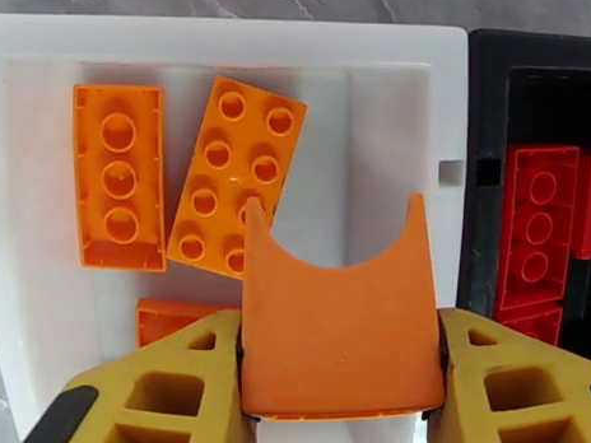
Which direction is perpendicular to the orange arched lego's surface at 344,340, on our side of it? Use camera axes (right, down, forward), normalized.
x=-0.03, y=-0.42, z=-0.91

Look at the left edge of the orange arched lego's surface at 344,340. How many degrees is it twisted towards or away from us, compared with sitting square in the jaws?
towards by 2 degrees

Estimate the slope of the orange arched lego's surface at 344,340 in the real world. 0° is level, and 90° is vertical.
41 degrees

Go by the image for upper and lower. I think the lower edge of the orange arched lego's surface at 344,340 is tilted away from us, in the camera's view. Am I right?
no

